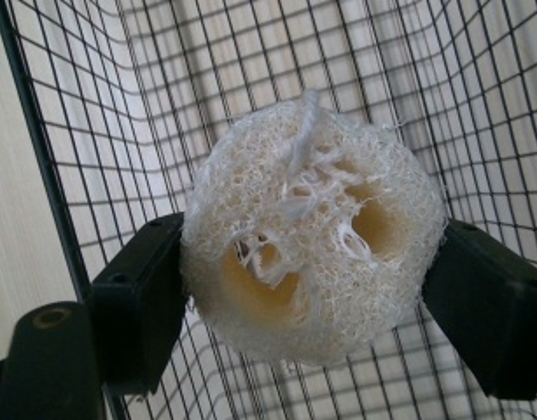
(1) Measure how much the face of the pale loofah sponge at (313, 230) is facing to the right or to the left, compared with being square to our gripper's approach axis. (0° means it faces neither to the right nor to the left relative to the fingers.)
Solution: 6 degrees right
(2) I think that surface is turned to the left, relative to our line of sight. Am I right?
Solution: no
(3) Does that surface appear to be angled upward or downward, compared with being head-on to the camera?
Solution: down
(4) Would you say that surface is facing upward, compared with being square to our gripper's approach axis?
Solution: yes
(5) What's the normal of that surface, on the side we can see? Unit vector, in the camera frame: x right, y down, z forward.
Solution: [0.12, 0.14, -0.98]
